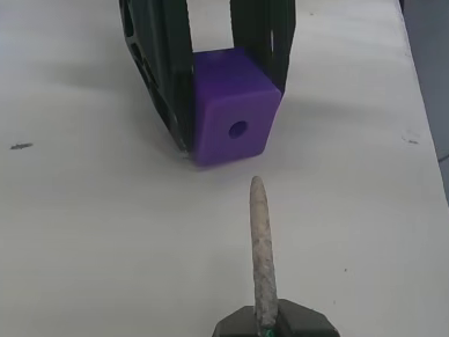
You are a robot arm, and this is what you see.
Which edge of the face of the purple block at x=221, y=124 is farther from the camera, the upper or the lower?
Lower
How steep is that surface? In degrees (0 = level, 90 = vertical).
89 degrees
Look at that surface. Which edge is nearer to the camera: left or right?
Left
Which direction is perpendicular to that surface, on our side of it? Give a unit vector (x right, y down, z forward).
x=0.40, y=0.69, z=-0.61
